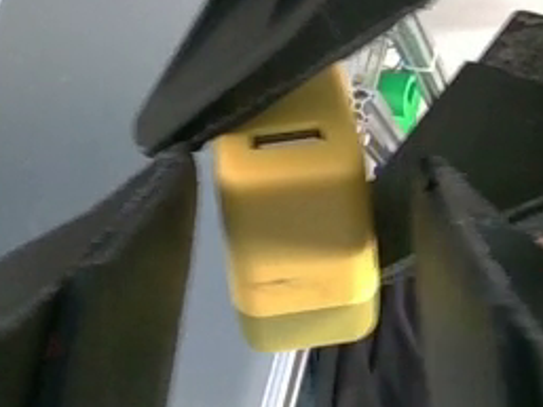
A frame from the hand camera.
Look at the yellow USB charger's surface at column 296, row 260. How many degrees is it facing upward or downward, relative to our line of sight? 44° downward
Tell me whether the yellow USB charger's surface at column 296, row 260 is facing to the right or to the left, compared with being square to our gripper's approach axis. to the right
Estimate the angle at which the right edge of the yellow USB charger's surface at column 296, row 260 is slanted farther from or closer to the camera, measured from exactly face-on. 7° farther from the camera
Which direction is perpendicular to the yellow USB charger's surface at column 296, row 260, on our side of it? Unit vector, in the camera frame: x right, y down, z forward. (0.06, 0.64, -0.76)
